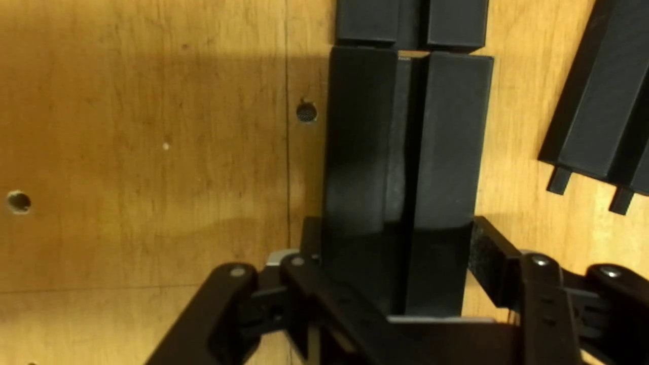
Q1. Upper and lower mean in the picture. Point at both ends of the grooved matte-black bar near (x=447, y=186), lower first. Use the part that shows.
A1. (x=437, y=320) and (x=457, y=51)

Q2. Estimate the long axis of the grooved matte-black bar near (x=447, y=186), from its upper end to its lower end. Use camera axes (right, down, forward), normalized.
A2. [-0.04, 0.99, 0.10]

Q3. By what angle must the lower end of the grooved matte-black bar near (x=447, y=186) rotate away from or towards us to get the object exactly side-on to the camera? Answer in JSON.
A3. {"turn": "towards", "degrees": 6}

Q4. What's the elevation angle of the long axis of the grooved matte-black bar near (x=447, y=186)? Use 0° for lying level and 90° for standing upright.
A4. 0°

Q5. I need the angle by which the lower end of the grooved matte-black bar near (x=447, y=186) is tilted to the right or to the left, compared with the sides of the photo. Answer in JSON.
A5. {"direction": "left", "degrees": 4}

